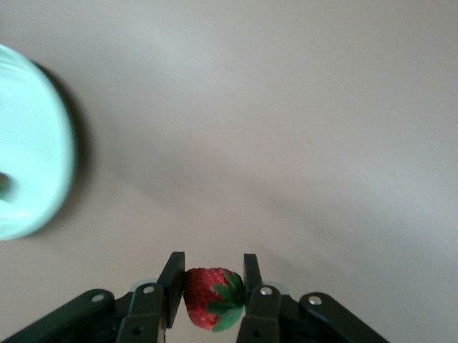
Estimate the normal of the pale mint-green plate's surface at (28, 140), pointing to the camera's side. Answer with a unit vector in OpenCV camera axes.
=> (-0.19, 0.11, -0.98)
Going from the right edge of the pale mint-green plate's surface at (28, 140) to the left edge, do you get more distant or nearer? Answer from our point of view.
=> More distant.
